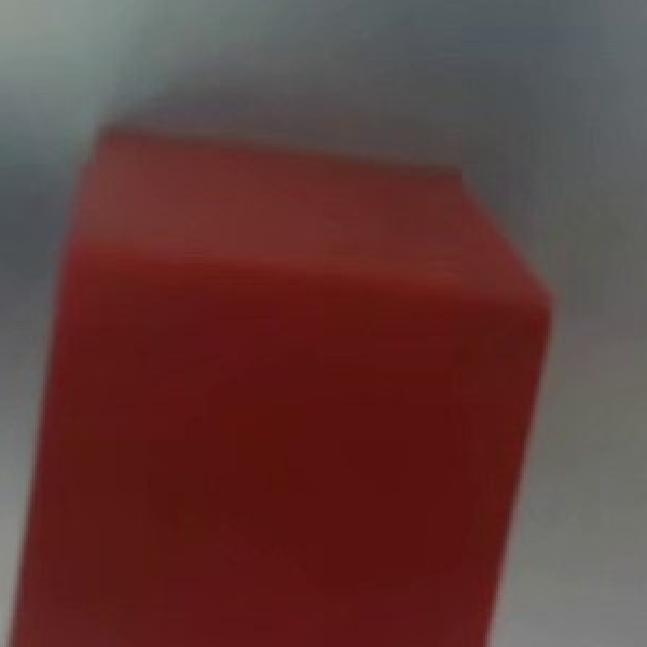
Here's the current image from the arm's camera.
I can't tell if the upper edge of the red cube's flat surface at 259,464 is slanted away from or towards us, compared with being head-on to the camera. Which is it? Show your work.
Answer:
Normal (right, down, forward): (0.11, 0.34, -0.93)
Result: Towards.
